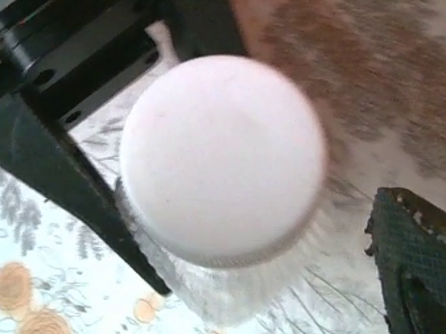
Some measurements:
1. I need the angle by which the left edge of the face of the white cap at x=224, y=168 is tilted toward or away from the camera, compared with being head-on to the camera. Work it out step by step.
Normal (right, down, forward): x=-0.01, y=-0.19, z=-0.98
Result: 0°.
